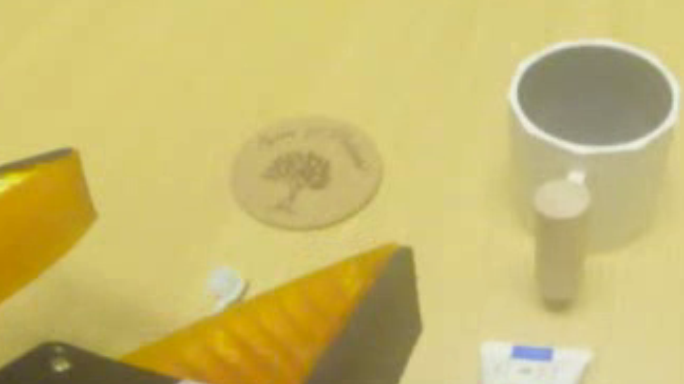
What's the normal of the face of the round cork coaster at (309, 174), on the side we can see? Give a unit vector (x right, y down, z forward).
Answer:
[-0.21, -0.55, -0.81]
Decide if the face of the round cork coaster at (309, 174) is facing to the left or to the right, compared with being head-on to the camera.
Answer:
To the left
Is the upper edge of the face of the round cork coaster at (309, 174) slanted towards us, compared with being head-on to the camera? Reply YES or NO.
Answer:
NO
